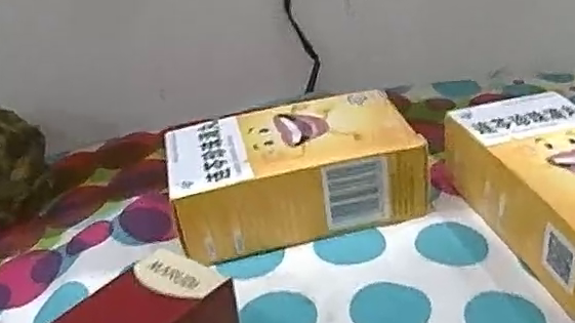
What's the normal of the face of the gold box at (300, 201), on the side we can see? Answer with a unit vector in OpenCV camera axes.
x=0.18, y=0.43, z=-0.88
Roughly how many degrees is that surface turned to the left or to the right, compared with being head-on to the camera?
right by 13 deg
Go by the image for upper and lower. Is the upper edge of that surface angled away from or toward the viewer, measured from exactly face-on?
toward
